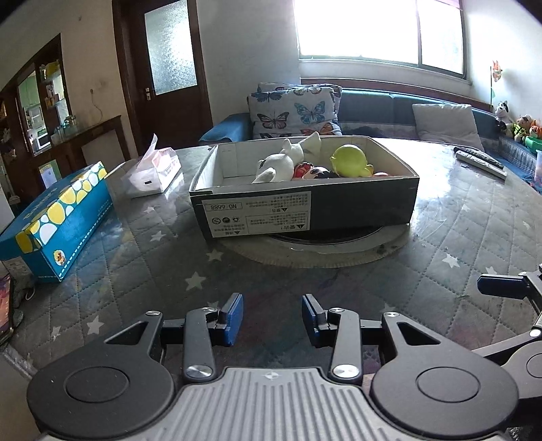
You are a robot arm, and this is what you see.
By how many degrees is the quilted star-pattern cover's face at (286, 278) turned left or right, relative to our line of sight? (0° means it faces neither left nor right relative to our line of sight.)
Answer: 4° left
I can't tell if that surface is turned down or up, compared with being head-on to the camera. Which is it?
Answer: up
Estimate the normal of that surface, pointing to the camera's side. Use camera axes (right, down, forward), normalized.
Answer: x=-0.09, y=-0.83, z=-0.55
